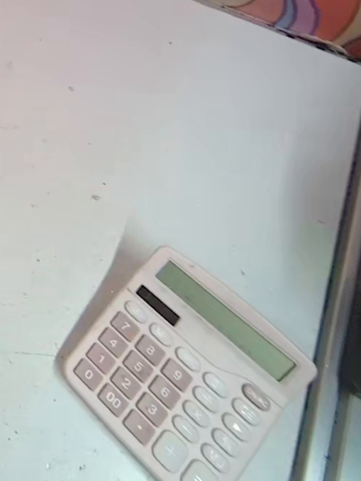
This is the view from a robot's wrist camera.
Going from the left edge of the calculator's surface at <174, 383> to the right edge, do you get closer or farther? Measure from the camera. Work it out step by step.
Normal (right, down, forward): x=0.36, y=-0.24, z=-0.90
Result: farther
